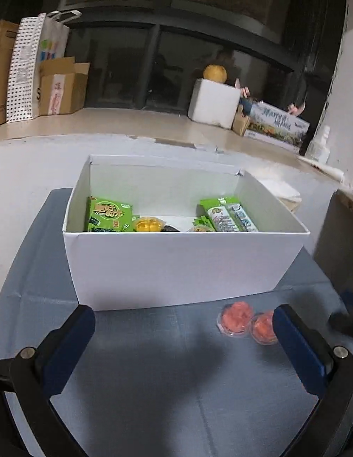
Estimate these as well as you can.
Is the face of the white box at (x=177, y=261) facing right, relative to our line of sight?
yes

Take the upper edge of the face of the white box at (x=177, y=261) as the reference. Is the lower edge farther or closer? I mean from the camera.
farther

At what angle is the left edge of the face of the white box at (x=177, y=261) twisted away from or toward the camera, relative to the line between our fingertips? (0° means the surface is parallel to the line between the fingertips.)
toward the camera by 14°

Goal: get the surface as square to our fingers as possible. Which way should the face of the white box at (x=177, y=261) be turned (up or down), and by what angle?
turn it up by 28°

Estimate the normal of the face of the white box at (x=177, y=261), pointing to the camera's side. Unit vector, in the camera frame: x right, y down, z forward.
x=0.23, y=0.62, z=-0.75

